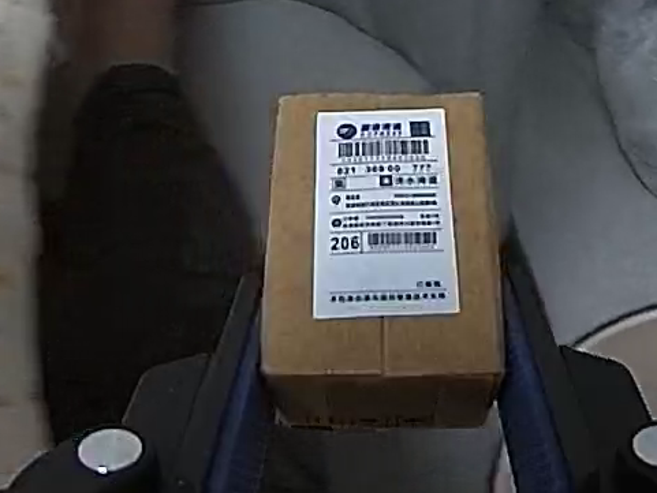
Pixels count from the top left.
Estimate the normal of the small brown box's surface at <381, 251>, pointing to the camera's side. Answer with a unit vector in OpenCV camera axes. (-0.10, -0.45, -0.89)
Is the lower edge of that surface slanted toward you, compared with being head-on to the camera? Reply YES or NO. YES
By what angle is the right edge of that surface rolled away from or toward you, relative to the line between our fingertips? 3° toward
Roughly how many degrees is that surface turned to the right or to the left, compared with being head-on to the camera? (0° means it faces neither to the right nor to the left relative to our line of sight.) 3° left
